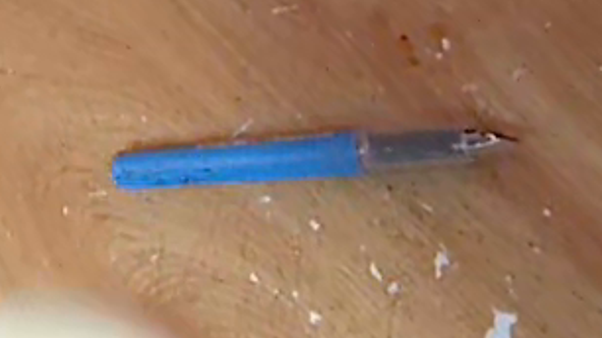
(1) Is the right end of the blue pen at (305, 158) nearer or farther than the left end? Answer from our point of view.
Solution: Nearer.
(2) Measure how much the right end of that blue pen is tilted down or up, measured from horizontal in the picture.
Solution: Up by 4 degrees.
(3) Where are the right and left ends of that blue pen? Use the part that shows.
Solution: (510, 142) and (111, 173)
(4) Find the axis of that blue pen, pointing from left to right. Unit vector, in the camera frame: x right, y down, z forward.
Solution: x=0.95, y=-0.10, z=-0.30
